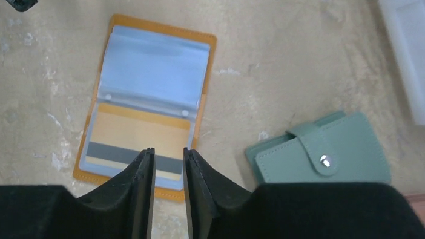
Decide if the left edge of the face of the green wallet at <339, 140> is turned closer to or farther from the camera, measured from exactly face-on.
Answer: closer to the camera
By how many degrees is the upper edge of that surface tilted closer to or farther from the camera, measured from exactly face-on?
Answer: farther from the camera by 1°
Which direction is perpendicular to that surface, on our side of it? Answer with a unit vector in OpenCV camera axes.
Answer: (0.17, -0.07, -0.98)
